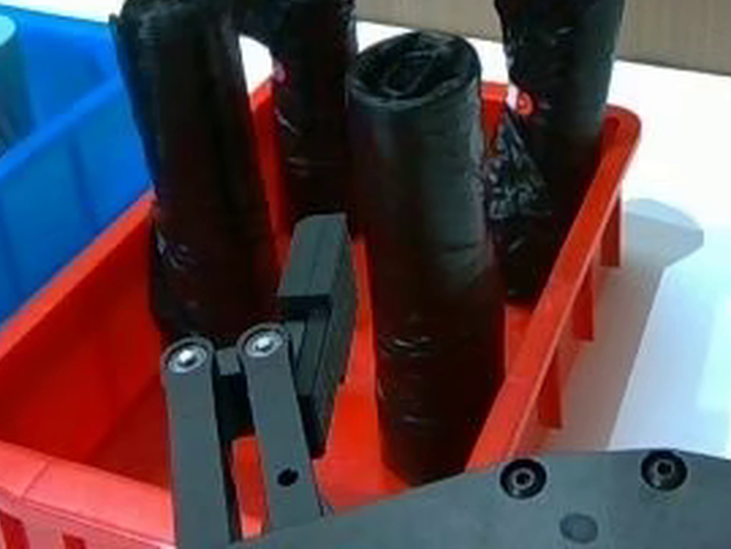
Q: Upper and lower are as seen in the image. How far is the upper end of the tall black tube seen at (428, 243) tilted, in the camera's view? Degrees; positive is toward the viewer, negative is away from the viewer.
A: 42
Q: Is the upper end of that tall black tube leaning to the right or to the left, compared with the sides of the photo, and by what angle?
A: To the left by 3 deg.
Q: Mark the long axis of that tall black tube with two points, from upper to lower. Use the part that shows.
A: (416, 33) and (442, 478)
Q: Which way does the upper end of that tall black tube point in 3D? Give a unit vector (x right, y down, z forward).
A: [-0.09, -0.74, -0.66]
